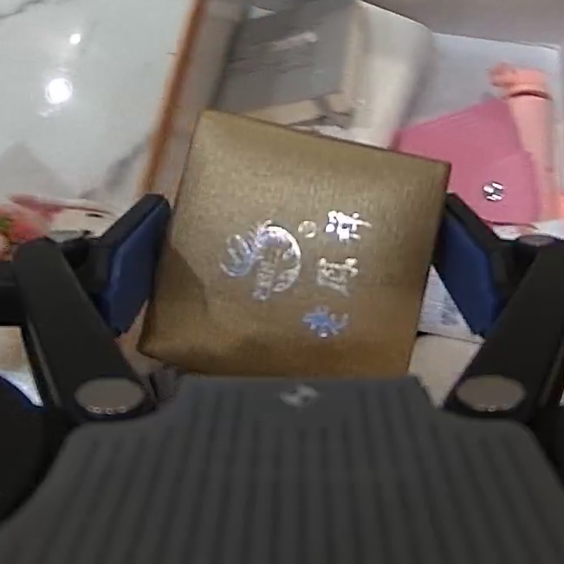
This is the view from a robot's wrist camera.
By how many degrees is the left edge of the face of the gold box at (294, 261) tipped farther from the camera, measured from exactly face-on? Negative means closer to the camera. 5
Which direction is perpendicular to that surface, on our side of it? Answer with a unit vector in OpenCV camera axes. [-0.10, 0.02, -0.99]
